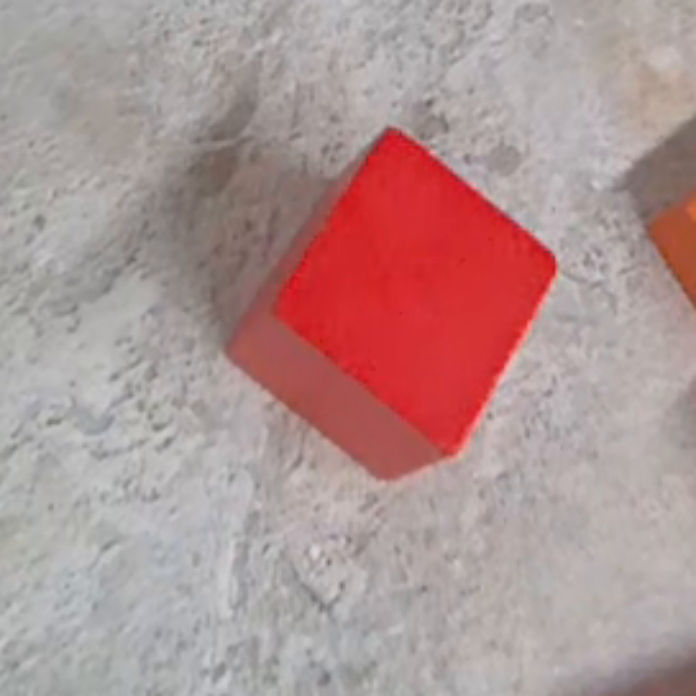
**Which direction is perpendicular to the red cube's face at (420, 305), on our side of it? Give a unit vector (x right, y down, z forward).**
[0.23, -0.12, -0.97]

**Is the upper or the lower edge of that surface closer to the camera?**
The lower edge

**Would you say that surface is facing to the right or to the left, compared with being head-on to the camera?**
To the right

